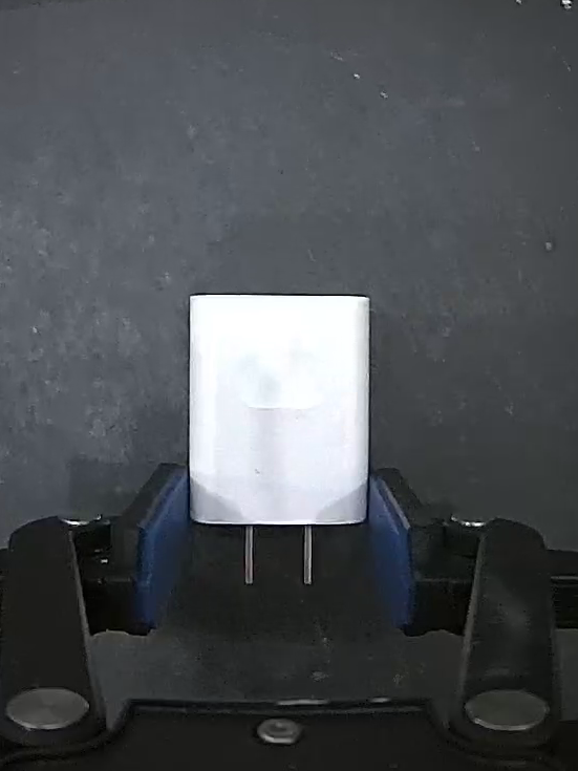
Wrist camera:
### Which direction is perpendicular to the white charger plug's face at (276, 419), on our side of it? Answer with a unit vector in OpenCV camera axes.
x=0.03, y=0.03, z=-1.00

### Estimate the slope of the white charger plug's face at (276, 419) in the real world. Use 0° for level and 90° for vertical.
3°

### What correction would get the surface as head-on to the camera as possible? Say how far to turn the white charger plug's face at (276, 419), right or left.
turn it left by 1°

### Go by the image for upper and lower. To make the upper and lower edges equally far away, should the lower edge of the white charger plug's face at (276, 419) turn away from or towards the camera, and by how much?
turn it towards the camera by 4°

